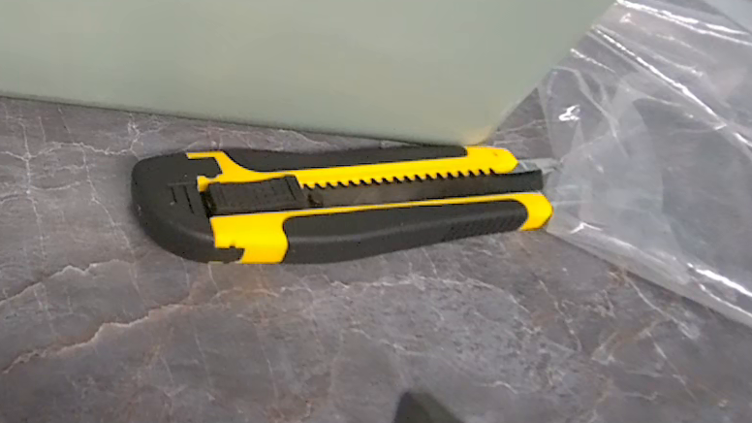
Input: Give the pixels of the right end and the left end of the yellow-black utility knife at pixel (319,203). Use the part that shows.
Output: (548,191) and (133,212)
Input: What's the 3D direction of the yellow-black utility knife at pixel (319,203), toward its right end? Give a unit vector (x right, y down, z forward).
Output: x=0.84, y=-0.08, z=0.53
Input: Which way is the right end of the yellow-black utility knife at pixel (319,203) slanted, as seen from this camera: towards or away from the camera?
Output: away from the camera
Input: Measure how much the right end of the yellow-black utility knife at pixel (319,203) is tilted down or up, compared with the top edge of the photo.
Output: up by 3 degrees
